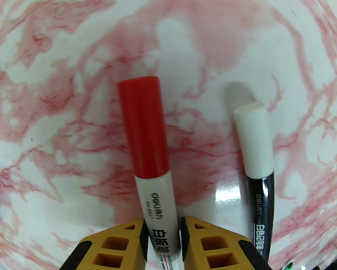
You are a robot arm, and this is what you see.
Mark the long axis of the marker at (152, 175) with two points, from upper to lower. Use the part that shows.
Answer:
(137, 78) and (171, 269)
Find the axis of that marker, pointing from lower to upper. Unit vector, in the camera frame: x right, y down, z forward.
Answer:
[-0.13, -0.97, -0.23]
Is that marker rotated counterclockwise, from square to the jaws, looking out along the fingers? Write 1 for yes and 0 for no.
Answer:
1
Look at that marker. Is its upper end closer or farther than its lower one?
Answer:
Closer.
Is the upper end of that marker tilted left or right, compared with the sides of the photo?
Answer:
Left.
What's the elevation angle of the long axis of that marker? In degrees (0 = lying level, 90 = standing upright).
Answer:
0 deg.
